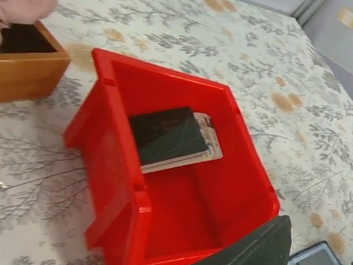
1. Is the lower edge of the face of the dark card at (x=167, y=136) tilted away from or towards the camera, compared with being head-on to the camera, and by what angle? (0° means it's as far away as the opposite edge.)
36 degrees towards
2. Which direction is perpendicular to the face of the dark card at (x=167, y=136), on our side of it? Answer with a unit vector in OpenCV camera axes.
[-0.07, -0.59, -0.80]
